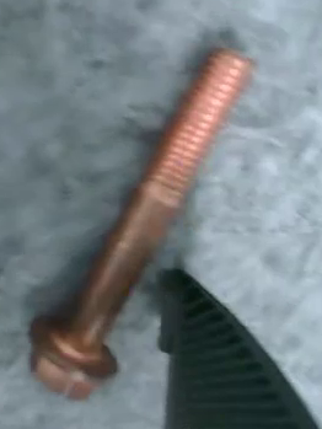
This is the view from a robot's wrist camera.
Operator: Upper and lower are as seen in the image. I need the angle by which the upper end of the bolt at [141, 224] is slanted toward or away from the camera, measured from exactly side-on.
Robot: Toward the camera by 11 degrees.
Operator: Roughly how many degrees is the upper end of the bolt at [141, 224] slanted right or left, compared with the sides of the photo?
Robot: Right by 29 degrees.
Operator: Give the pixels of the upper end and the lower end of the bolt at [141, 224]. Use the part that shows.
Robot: [237, 53] and [51, 389]
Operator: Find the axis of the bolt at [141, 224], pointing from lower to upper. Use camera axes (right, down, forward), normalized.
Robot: (0.47, -0.87, -0.13)
